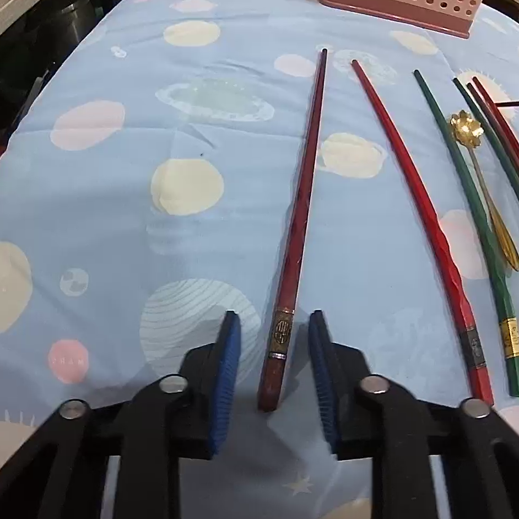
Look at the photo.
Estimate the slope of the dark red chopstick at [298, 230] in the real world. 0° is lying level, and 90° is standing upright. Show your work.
Ends: upper [324, 48]; lower [266, 412]
Axis, lower to upper (right, down, forward): [0.19, -0.89, 0.42]
Up: [0.06, -0.42, -0.91]
Result: 0°.
